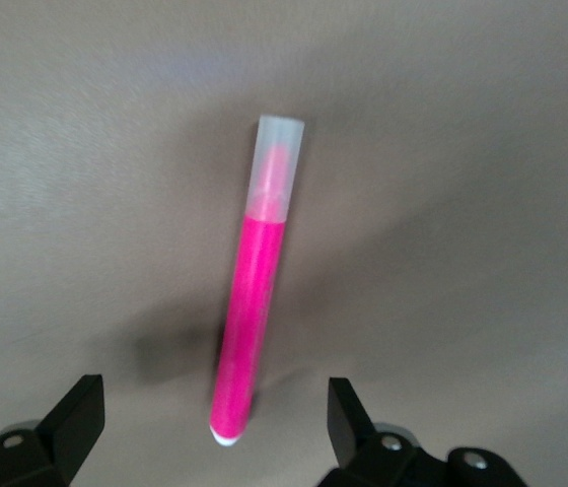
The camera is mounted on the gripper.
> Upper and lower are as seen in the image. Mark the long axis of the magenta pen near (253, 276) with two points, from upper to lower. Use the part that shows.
(281, 117) and (224, 445)
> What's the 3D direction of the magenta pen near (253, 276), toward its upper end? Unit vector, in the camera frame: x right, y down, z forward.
[0.18, -0.96, -0.19]
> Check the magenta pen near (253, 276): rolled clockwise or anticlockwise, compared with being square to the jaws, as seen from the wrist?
Clockwise.
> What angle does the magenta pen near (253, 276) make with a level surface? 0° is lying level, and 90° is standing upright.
3°.
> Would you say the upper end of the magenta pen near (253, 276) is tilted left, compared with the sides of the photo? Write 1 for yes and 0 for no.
0
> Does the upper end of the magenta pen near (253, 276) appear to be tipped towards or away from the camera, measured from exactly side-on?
Towards.
